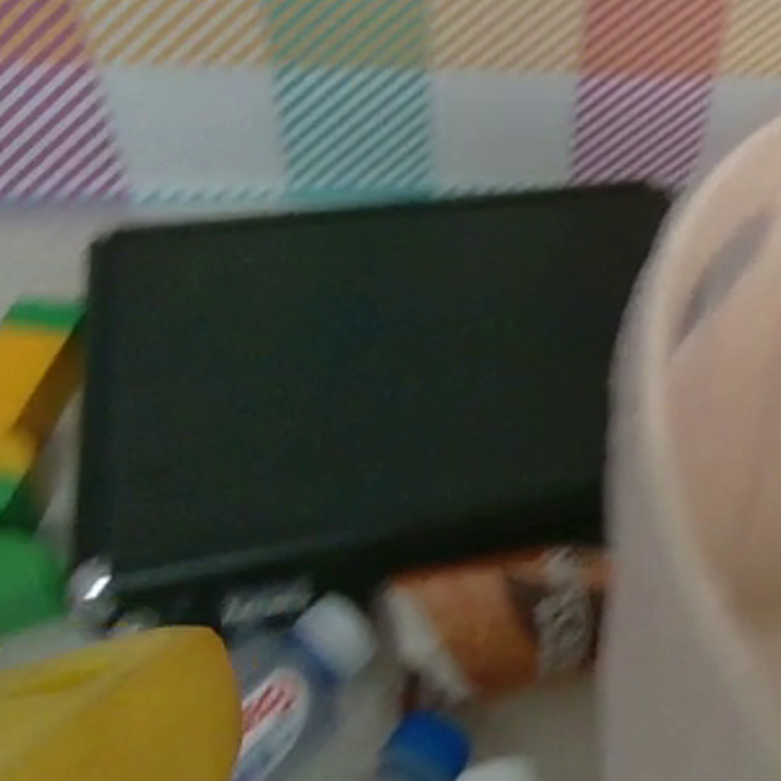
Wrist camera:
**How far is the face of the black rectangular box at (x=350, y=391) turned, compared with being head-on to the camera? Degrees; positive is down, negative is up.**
-38

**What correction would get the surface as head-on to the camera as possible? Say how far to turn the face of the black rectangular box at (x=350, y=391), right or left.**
Turn it 6° right

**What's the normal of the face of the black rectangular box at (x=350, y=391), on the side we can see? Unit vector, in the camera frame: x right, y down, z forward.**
[-0.05, -0.61, -0.79]

